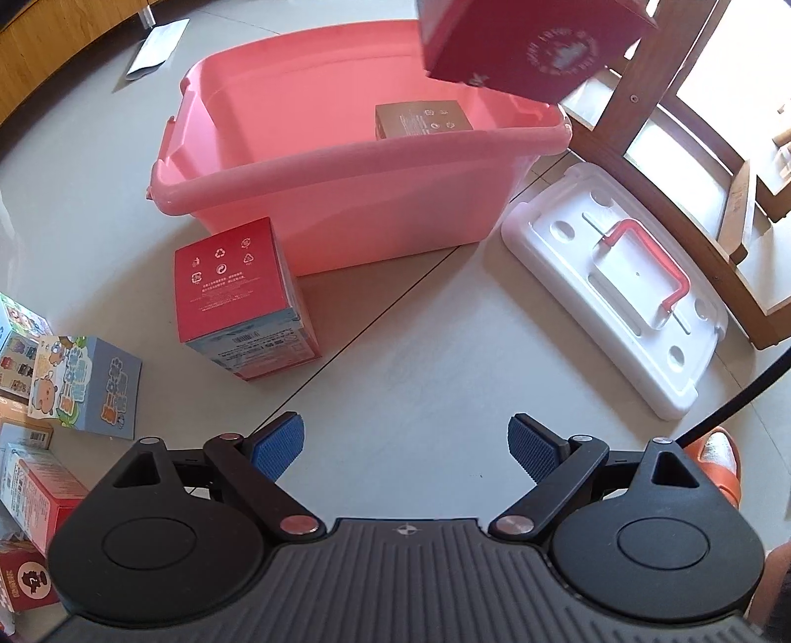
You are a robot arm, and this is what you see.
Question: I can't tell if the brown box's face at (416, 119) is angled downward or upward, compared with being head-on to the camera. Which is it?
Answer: Upward

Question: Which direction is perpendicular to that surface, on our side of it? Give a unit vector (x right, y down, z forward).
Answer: x=0.04, y=-0.36, z=-0.93

